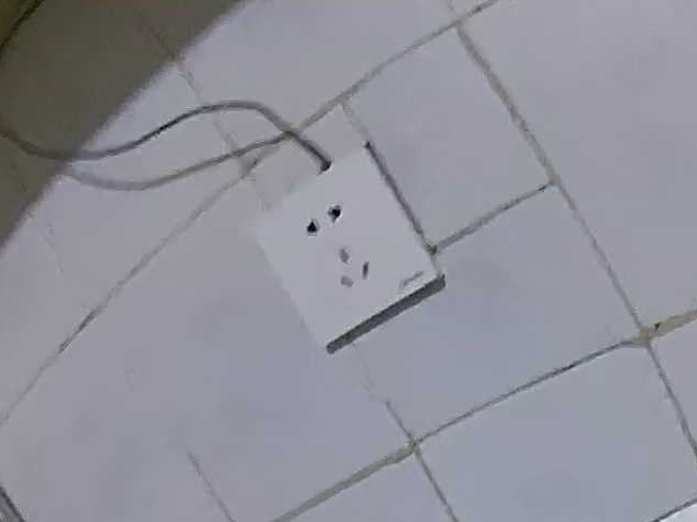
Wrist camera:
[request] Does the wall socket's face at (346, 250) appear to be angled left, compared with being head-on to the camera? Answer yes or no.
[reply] Yes
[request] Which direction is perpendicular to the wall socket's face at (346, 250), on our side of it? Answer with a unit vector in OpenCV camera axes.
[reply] (-0.46, 0.09, -0.88)
